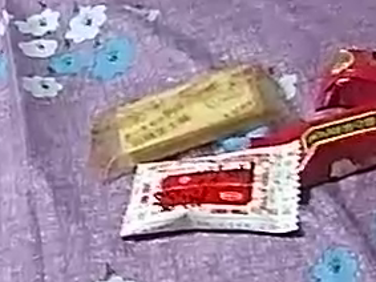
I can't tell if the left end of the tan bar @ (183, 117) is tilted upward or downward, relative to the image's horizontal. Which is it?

down

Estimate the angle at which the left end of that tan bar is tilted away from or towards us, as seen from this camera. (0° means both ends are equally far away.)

0°

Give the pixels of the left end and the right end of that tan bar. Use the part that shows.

(86, 153) and (280, 81)

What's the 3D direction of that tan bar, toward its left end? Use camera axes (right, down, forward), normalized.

(-0.94, 0.34, 0.00)

